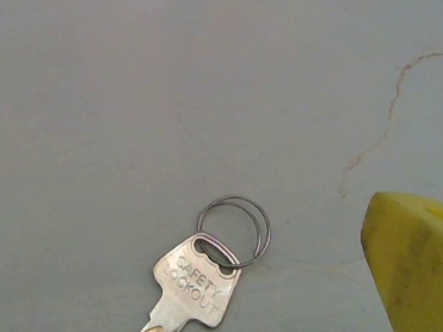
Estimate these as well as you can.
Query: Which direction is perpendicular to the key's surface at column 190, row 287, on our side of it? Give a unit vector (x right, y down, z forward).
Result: x=0.08, y=-0.40, z=-0.91
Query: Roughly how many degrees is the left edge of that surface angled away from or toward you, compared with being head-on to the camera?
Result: toward me by 2 degrees
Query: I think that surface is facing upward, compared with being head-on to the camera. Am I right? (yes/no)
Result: yes
